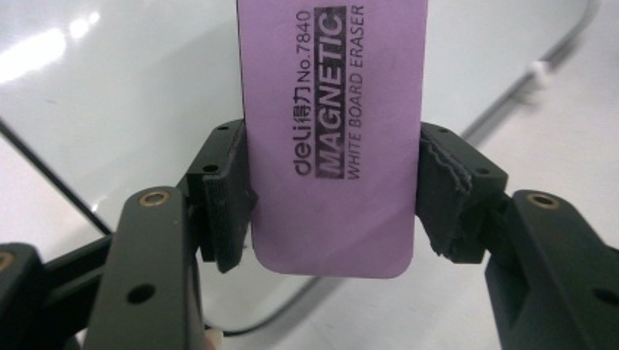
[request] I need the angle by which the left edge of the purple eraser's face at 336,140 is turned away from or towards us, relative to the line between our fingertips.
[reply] Away from us by 6 deg
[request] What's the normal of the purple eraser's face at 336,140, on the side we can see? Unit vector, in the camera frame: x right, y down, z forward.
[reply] x=-0.10, y=0.23, z=-0.97
